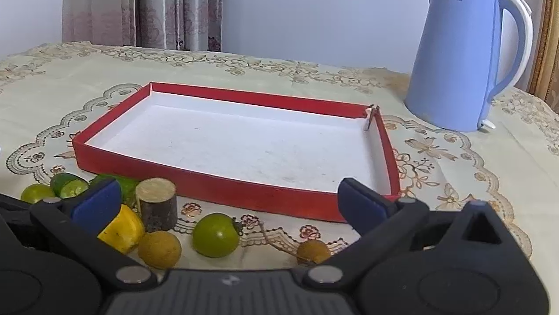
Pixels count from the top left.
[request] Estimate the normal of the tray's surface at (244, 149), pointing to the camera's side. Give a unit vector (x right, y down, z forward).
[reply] x=0.10, y=-0.82, z=-0.56
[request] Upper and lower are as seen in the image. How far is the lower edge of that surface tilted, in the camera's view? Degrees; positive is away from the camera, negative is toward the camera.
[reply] -57
